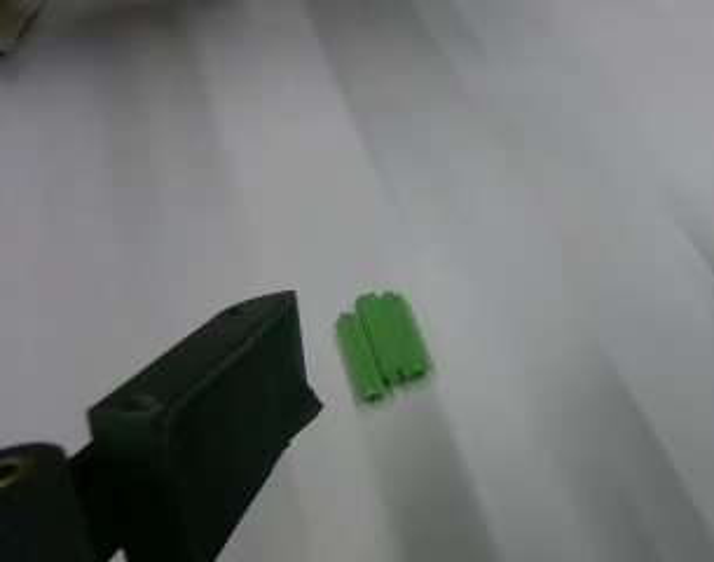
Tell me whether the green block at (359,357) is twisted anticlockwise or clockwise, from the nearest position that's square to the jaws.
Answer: anticlockwise
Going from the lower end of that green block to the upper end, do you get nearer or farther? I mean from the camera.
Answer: farther
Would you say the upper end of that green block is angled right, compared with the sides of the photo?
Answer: no
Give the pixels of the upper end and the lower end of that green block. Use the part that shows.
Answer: (346,313) and (372,400)
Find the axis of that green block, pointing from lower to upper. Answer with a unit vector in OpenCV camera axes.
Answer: [-0.26, -0.83, 0.49]
